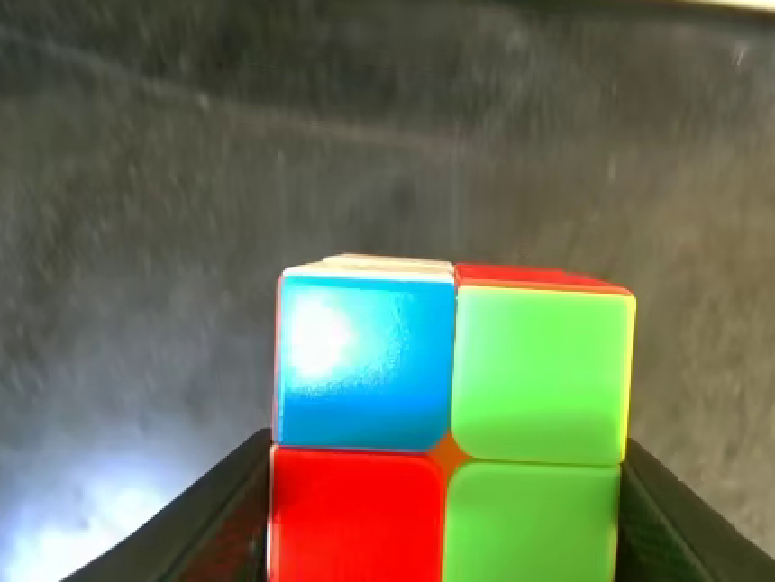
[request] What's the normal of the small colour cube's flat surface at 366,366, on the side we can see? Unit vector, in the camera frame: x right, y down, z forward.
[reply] [-0.08, 0.02, -1.00]
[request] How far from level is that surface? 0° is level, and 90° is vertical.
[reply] 11 deg
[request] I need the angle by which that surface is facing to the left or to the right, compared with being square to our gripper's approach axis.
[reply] 1 deg to the right
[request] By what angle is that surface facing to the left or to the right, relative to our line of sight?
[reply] 7 deg to the left
